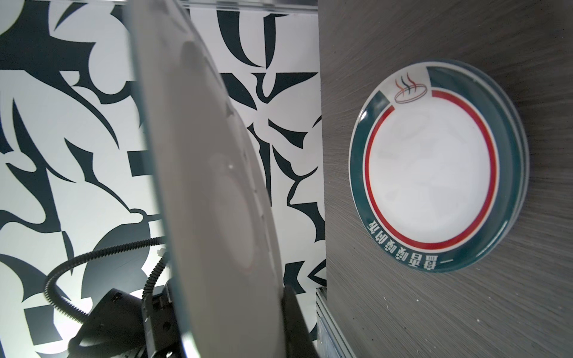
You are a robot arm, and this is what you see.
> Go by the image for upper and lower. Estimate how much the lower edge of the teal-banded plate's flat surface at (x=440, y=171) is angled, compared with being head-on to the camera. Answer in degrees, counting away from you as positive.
3
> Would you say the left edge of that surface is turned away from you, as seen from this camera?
Yes.
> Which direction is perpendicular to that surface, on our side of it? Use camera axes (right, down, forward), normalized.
x=-0.97, y=0.05, z=-0.22
